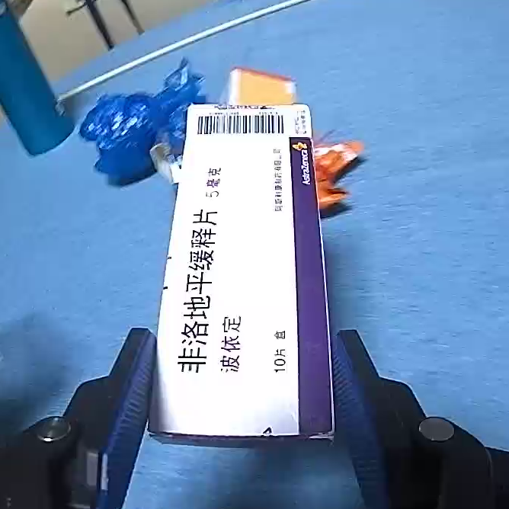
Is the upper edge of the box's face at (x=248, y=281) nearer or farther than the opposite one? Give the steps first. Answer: Normal (right, down, forward): (-0.05, -0.54, -0.84)
Result: Farther
